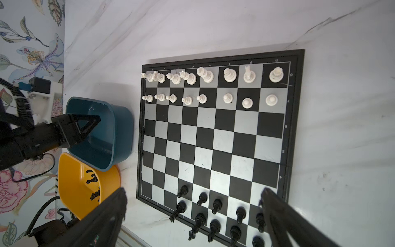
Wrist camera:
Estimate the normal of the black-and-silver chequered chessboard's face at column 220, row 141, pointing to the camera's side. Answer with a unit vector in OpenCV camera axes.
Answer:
x=-0.43, y=0.06, z=-0.90
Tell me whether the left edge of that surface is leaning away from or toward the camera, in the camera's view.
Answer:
away from the camera
